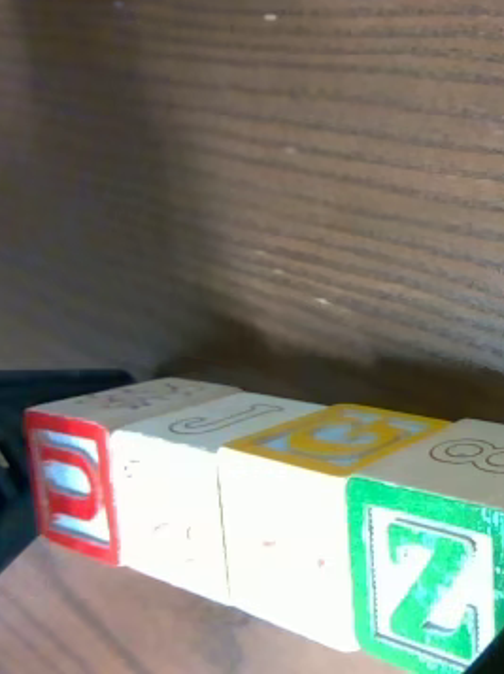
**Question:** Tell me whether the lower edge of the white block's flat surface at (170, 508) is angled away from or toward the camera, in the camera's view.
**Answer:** away from the camera

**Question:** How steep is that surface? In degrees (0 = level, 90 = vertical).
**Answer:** 1°

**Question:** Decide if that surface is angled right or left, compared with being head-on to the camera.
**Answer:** left

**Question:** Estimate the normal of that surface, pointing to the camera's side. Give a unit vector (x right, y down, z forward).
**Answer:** x=-0.78, y=0.15, z=-0.61

